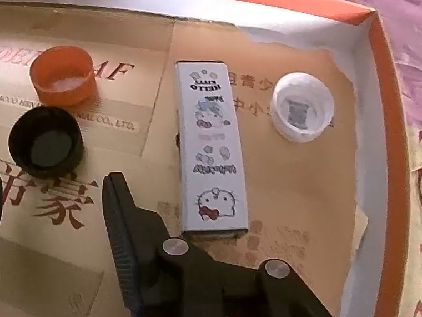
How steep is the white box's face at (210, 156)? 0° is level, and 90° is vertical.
3 degrees.
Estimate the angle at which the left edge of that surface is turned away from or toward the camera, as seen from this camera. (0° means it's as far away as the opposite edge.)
10 degrees toward.
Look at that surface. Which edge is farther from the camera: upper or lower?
Upper.
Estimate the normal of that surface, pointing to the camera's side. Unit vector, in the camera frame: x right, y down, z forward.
[0.15, -0.44, -0.89]
